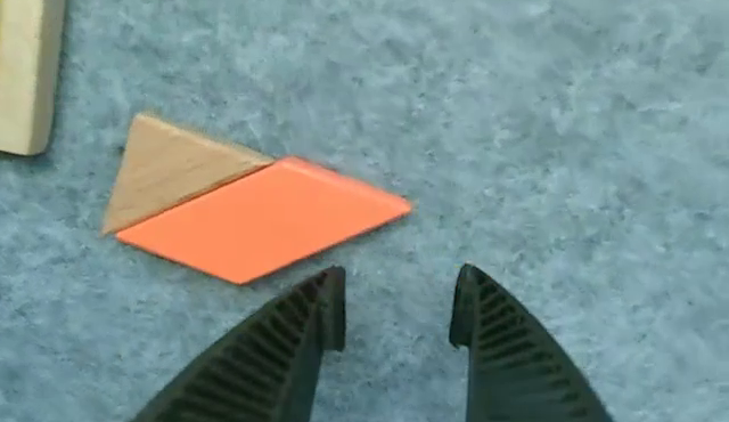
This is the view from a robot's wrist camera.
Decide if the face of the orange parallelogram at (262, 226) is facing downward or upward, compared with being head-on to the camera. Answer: Downward.
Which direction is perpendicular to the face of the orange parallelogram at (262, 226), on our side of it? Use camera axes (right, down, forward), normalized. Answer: (0.00, 0.26, -0.97)
